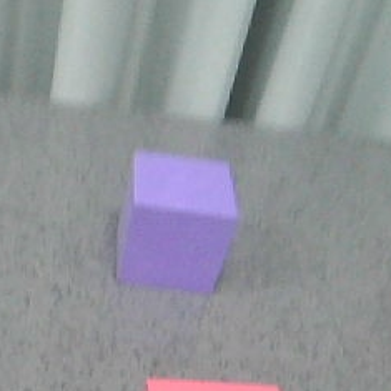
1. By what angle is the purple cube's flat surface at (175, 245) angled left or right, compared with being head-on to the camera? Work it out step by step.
Normal (right, down, forward): (0.07, 0.56, -0.82)
Result: right by 4°
